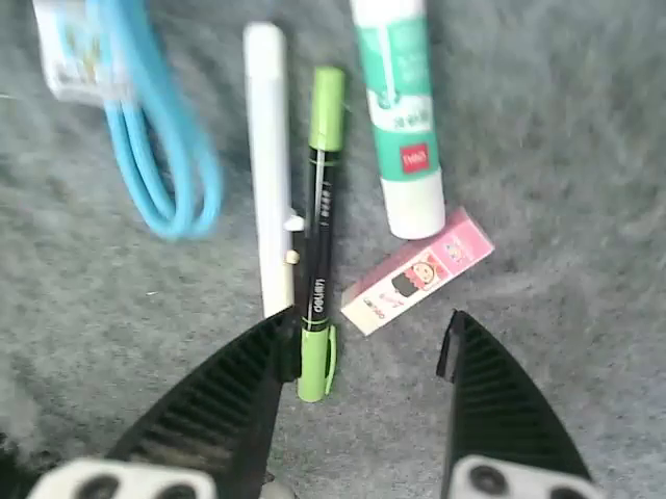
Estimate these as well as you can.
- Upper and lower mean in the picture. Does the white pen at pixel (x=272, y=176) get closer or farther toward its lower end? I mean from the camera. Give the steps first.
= Ends: lower (x=283, y=315); upper (x=258, y=22)
Axis, upper to lower (right, down, forward): x=0.02, y=0.90, z=0.43
Result: Farther.
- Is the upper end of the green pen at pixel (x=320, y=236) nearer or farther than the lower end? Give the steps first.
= Ends: upper (x=329, y=66); lower (x=312, y=402)
Axis, lower to upper (right, down, forward): x=0.06, y=-0.89, z=-0.44
Result: Nearer.
